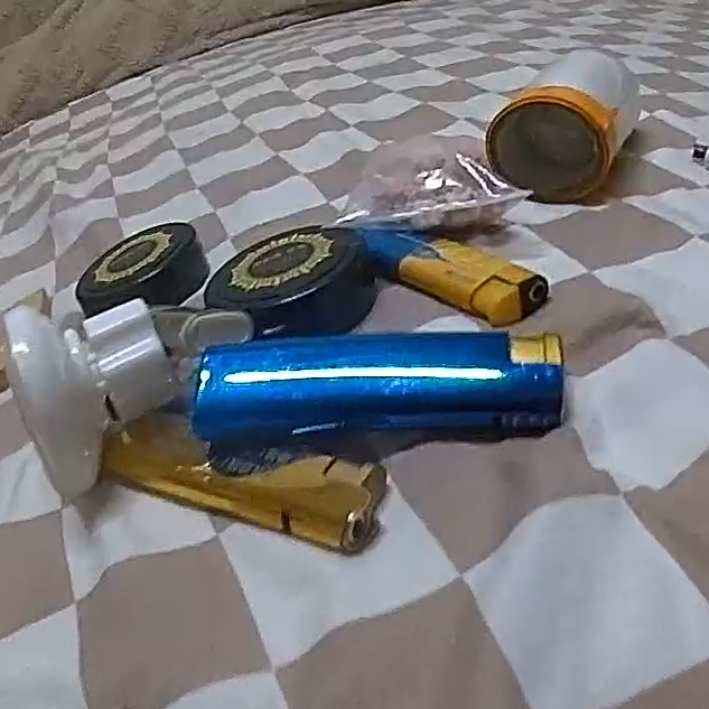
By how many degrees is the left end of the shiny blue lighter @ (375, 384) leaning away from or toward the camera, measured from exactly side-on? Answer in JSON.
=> {"direction": "away", "degrees": 7}
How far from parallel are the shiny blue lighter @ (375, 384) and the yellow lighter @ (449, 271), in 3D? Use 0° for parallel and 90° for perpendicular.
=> 46 degrees
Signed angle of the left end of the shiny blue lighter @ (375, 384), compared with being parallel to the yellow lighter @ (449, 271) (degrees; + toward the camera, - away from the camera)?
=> 36
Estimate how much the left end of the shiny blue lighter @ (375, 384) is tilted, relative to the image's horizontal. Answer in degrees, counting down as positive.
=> 2
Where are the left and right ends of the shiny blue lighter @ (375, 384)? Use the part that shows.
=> (189, 396) and (563, 385)
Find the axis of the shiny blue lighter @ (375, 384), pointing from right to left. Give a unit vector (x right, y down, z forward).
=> (-0.99, 0.02, 0.14)
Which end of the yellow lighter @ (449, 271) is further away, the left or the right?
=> the left end
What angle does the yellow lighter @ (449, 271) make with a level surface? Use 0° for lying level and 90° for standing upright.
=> 1 degree
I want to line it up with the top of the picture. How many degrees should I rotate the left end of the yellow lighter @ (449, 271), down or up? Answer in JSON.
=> {"turn": "down", "degrees": 22}
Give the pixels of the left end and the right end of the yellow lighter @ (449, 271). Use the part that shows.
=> (355, 236) and (541, 310)
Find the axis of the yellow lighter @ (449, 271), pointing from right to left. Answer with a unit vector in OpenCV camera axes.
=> (-0.61, -0.35, 0.71)
